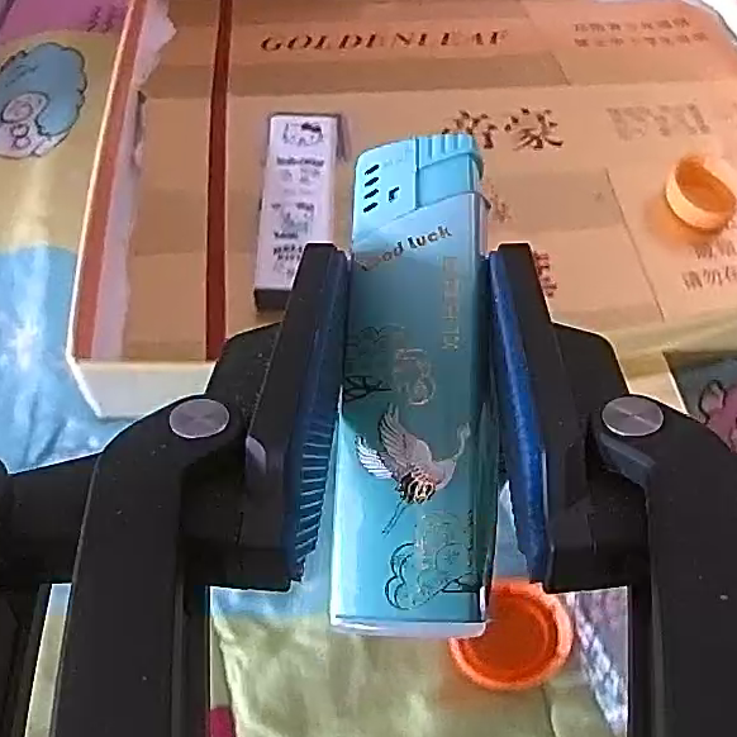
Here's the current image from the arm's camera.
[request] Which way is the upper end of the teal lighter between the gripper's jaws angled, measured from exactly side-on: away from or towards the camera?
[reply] Away
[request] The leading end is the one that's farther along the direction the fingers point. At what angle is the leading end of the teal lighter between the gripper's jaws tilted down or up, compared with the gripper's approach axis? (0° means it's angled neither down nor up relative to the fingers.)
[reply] 38° up
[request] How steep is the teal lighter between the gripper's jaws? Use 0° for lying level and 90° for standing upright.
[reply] 16°
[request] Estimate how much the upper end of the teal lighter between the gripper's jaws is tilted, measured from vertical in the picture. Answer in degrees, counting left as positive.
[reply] -1
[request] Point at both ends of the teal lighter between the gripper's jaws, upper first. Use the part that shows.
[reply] (425, 132) and (415, 636)
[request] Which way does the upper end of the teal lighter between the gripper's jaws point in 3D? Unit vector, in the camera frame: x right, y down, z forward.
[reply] [0.05, -0.97, 0.25]
